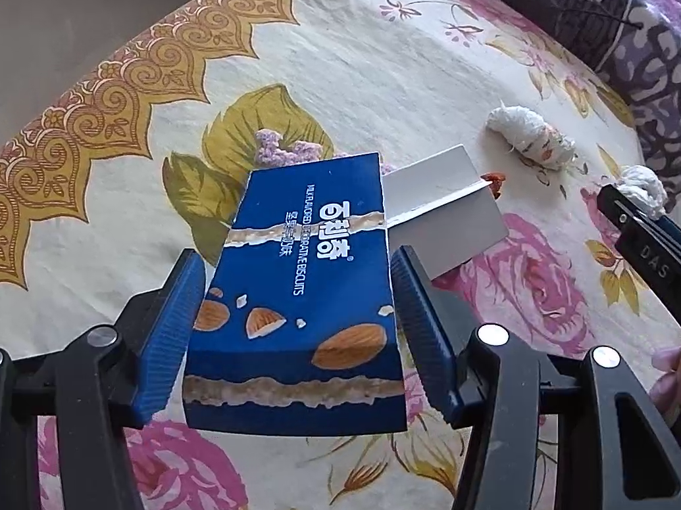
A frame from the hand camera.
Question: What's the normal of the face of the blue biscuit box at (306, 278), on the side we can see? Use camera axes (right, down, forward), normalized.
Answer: (-0.13, -0.69, -0.72)

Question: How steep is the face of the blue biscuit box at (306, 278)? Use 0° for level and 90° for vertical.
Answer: 32°

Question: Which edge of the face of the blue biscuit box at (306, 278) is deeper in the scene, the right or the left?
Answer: Left

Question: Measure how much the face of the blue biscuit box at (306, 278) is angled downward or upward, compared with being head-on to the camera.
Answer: 41° up

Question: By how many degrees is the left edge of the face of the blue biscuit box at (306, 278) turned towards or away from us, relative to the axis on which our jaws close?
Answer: 12° away

